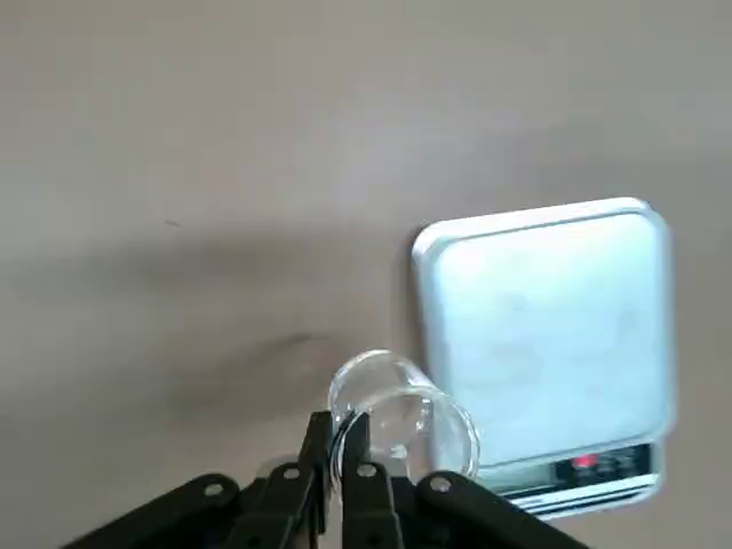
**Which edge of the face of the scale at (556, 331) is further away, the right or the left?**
Right

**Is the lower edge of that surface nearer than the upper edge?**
No

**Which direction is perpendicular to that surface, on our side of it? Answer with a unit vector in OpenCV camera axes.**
(0.07, 0.17, -0.98)

